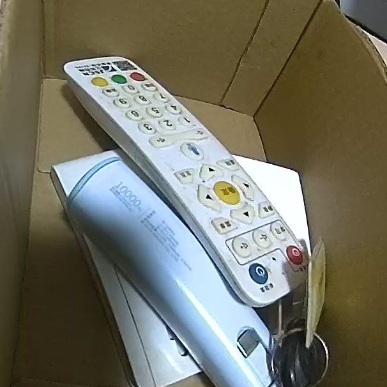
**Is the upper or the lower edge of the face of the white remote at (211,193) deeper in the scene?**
the upper edge

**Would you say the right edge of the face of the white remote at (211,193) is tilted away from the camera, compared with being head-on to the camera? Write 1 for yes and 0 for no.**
1

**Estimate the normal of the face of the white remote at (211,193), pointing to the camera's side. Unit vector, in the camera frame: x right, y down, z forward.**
(0.33, -0.62, -0.71)

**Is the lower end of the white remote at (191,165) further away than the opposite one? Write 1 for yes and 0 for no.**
0

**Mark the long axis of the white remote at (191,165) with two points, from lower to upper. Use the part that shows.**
(286,296) and (74,53)

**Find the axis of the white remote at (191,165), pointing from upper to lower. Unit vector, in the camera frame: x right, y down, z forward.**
(0.59, 0.72, -0.37)

